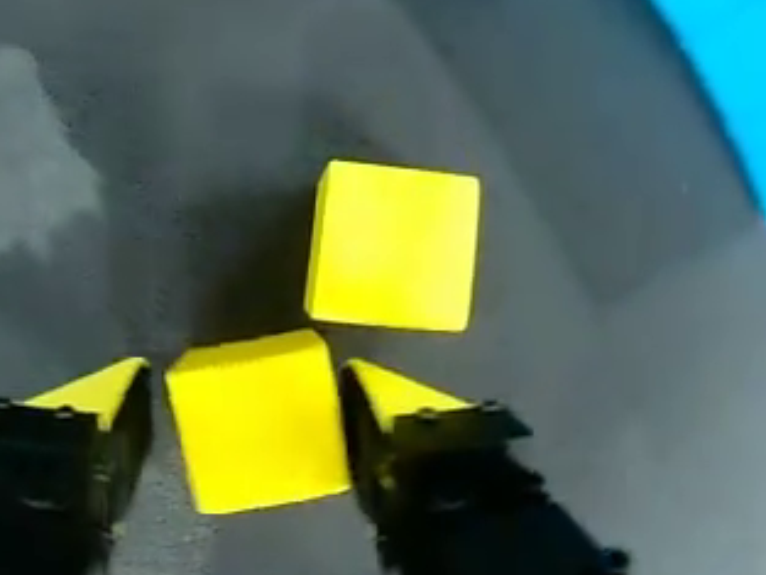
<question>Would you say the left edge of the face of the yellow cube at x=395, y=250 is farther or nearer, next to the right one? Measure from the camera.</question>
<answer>Nearer.</answer>
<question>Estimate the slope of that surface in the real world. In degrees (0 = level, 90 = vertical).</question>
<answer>2°.</answer>
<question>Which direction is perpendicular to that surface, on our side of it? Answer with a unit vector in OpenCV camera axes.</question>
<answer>x=0.22, y=0.05, z=-0.97</answer>
